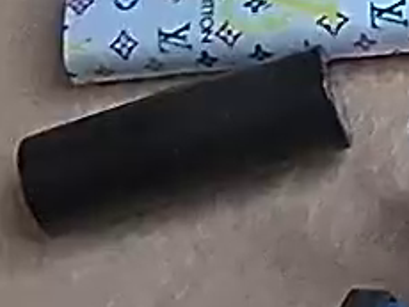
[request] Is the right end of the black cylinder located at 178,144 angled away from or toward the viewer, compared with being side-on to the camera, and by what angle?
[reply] Toward the viewer by 14 deg.
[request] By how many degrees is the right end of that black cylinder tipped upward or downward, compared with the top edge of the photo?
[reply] Upward by 16 deg.
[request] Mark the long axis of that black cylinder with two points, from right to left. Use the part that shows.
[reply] 339,98 and 18,190
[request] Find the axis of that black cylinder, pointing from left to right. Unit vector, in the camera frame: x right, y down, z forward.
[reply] [0.94, -0.27, -0.22]
